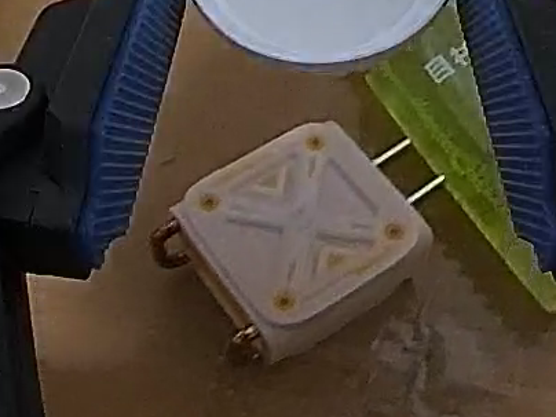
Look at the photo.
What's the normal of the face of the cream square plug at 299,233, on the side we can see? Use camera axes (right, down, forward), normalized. [-0.03, -0.35, -0.94]
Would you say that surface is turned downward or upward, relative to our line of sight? up
